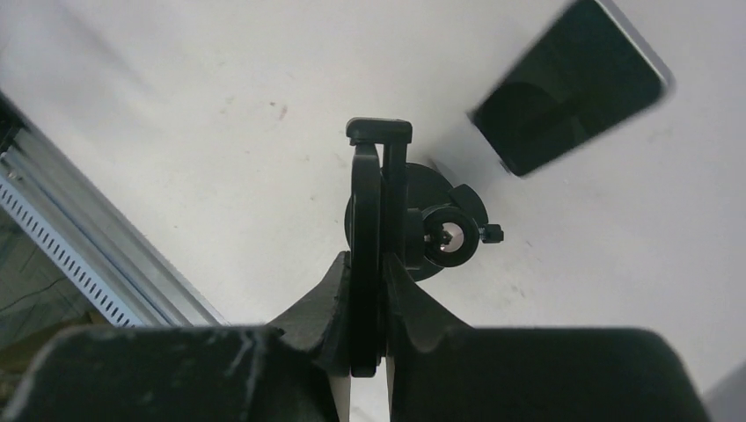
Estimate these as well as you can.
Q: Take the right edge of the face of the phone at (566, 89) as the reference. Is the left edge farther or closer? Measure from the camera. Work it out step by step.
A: Normal (right, down, forward): [-0.79, 0.56, -0.26]
Result: Farther.
